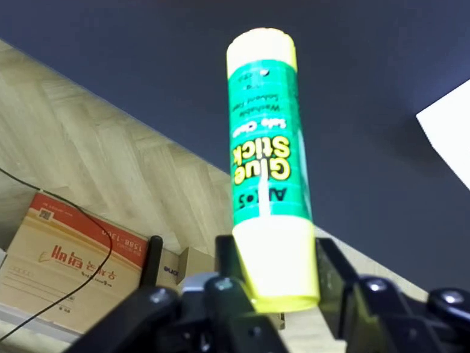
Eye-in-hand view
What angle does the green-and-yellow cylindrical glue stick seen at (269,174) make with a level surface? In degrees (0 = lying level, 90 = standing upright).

63 deg.

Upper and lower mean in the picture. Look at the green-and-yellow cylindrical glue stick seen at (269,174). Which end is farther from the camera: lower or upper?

Upper.

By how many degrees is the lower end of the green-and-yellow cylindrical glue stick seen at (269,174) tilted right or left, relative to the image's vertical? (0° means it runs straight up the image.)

Right by 5 deg.

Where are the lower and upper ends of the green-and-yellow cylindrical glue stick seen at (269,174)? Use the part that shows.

(281,311) and (257,28)

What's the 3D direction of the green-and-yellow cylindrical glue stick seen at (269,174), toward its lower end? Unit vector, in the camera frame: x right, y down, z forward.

[0.05, 0.91, -0.42]

